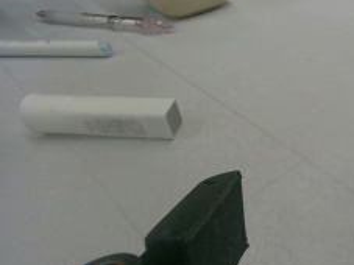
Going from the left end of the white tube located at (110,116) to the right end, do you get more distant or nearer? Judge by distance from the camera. Nearer.
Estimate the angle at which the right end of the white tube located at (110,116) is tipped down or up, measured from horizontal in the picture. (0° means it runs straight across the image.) Down by 2 deg.
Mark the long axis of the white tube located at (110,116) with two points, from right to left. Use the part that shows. (181,118) and (20,113)
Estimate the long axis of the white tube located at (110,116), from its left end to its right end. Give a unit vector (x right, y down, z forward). [0.91, 0.01, -0.41]
